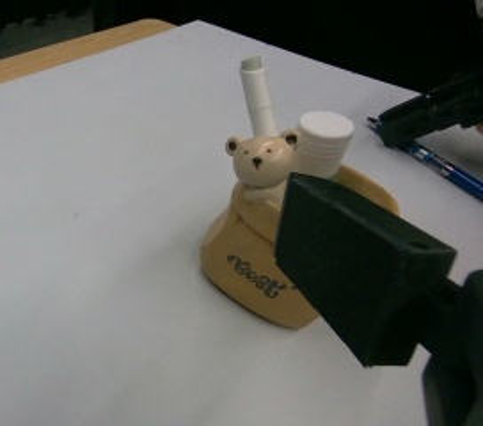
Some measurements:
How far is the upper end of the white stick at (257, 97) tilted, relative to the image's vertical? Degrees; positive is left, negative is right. 12
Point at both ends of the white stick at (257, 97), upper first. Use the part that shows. (248, 57) and (266, 136)
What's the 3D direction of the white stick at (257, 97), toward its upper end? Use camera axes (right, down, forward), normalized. (-0.21, -0.97, -0.16)
